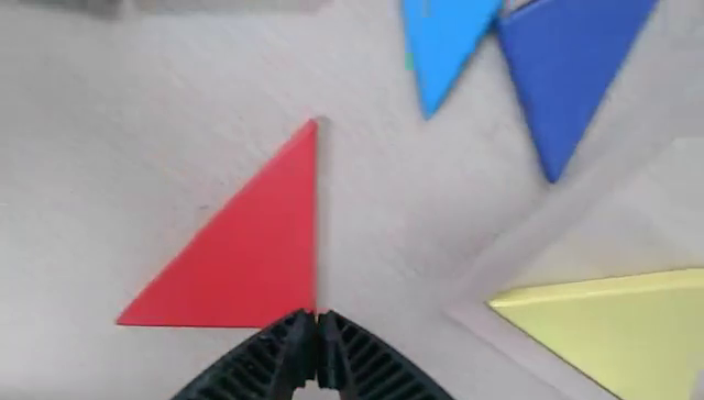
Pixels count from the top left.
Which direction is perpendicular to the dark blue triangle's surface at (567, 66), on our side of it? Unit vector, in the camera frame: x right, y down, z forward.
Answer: [-0.02, 0.25, -0.97]
